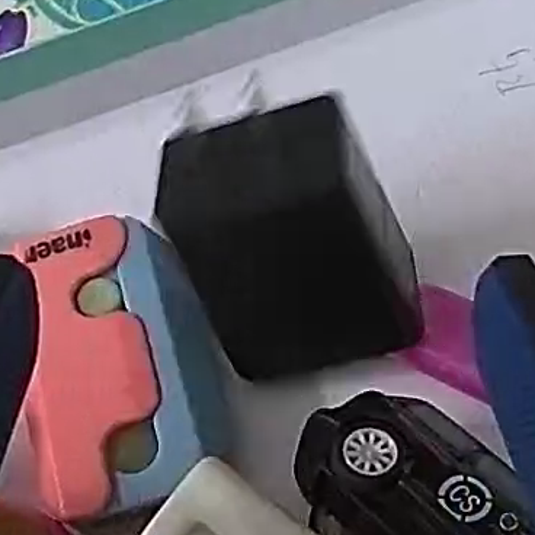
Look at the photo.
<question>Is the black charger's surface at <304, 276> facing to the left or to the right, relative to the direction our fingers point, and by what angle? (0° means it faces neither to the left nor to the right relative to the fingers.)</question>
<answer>1° right.</answer>
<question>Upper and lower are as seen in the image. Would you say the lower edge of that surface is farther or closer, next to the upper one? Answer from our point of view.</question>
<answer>Farther.</answer>
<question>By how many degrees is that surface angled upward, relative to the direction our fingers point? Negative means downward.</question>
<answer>-17</answer>
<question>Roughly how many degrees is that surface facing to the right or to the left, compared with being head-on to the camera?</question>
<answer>6° right.</answer>
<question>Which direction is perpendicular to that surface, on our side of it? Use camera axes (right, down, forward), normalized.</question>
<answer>x=0.04, y=0.72, z=-0.69</answer>
